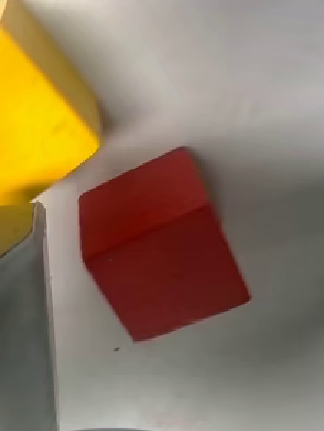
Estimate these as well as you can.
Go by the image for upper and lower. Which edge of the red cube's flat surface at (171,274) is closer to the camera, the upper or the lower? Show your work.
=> Normal (right, down, forward): [0.16, 0.49, -0.85]
Result: upper
